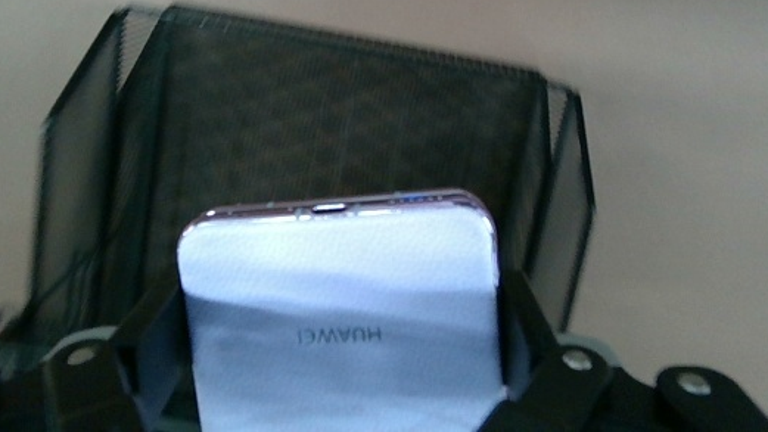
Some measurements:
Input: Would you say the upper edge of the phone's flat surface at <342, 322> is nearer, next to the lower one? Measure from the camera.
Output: yes
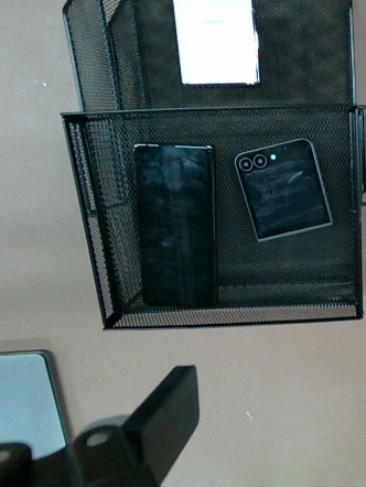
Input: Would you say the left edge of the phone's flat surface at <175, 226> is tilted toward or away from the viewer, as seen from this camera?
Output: away
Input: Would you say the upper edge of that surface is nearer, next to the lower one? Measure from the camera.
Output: yes
